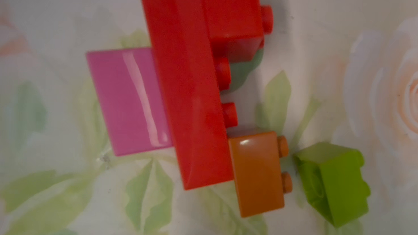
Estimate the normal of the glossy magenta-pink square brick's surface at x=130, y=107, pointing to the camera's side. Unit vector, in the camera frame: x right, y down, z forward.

[-0.13, 0.00, -0.99]

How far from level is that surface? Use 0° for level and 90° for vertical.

4 deg

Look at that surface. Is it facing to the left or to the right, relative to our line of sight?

left

